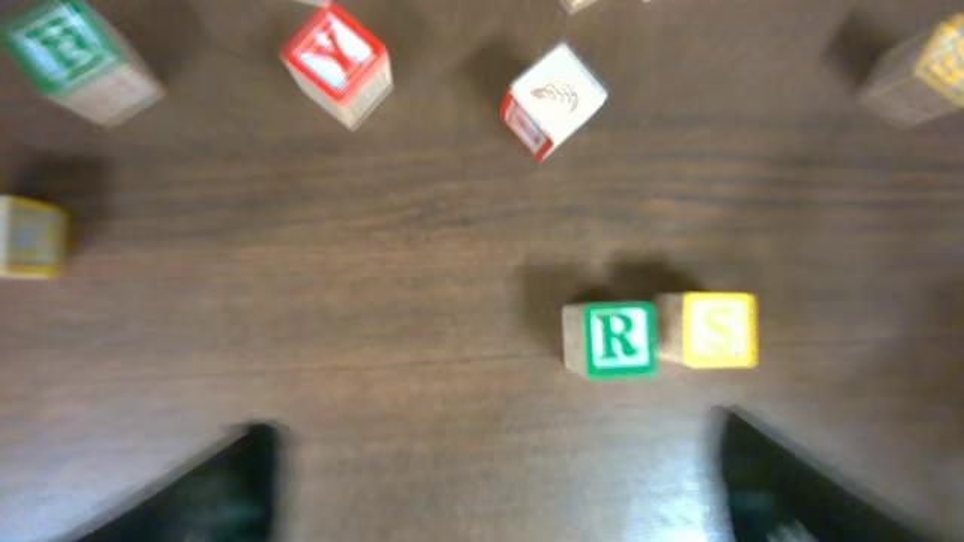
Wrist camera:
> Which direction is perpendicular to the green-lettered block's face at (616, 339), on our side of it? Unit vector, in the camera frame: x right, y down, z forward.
(0.06, -0.05, -1.00)
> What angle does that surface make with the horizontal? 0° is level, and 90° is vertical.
2°.
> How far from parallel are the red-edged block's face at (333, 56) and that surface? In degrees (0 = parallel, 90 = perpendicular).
3°.
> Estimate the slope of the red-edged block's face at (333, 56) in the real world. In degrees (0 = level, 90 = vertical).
3°.
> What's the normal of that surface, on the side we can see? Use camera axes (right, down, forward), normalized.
(0.10, -0.02, -1.00)
